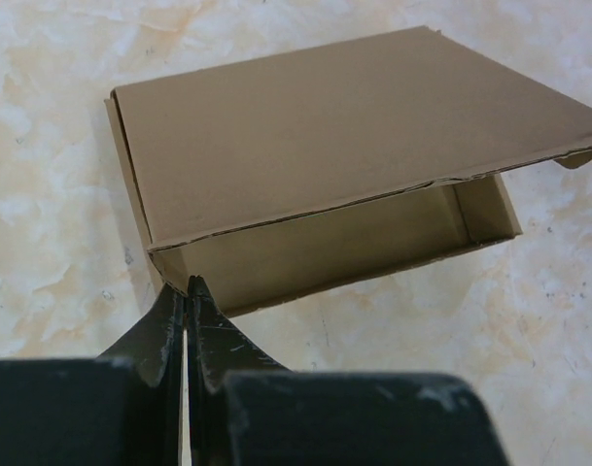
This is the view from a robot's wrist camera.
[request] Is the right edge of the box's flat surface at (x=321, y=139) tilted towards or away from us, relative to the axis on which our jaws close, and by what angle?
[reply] Towards by 6°.
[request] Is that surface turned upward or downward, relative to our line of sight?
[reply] Up.
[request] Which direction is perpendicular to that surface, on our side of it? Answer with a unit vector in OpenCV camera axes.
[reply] (0.06, -0.73, -0.68)
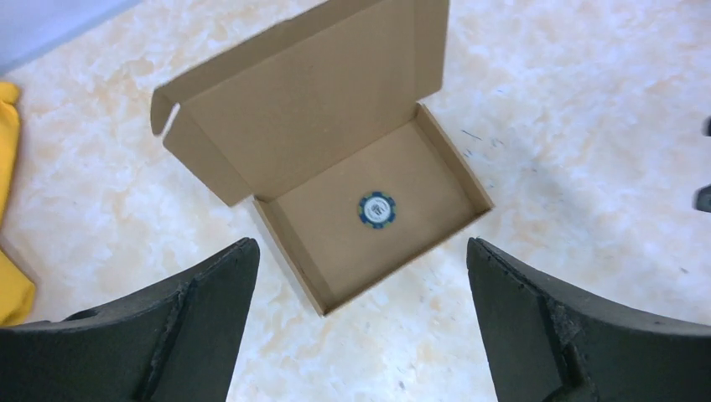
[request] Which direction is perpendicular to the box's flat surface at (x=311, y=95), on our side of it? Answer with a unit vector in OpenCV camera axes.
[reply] (0.50, 0.76, -0.42)
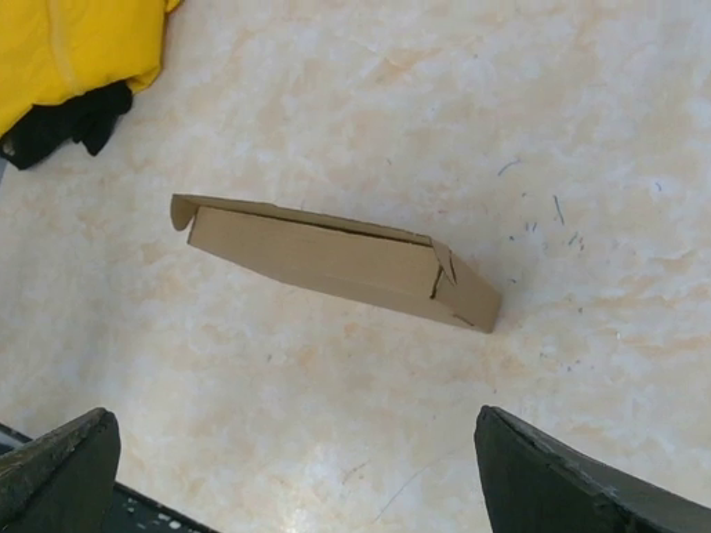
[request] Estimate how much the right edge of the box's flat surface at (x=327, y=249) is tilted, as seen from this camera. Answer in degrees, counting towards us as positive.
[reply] 31
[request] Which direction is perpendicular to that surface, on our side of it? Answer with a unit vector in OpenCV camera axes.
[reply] (-0.47, -0.11, -0.88)
